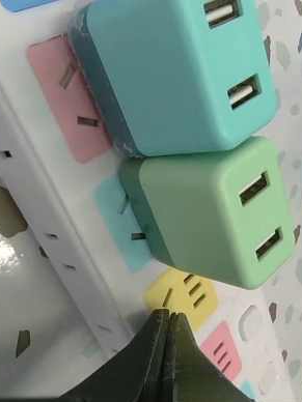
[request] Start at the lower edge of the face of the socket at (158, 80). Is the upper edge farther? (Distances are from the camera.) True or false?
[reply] False.
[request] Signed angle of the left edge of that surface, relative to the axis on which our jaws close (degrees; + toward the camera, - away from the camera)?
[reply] -34
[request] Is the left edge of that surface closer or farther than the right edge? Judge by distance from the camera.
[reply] Farther.
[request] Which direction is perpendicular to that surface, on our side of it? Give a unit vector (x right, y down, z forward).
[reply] (-0.61, 0.52, -0.60)
